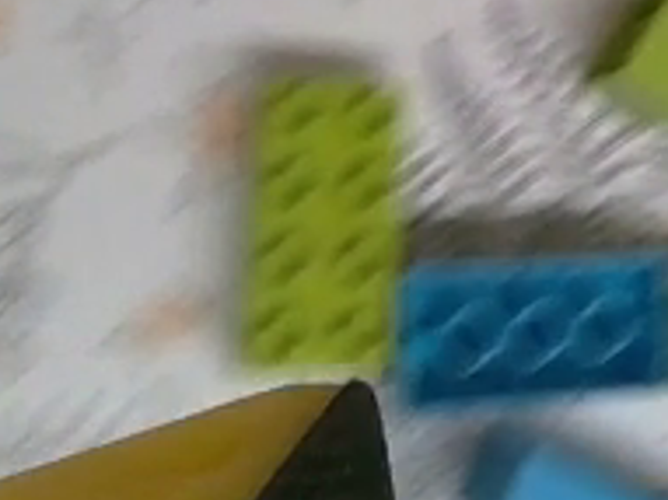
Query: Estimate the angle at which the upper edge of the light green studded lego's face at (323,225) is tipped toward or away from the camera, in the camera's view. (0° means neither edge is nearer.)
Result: 1 deg away
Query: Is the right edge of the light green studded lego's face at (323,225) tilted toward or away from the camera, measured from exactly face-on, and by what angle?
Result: 11 deg away
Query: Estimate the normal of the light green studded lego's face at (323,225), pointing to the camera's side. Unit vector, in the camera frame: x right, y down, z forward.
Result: x=0.19, y=0.00, z=-0.98
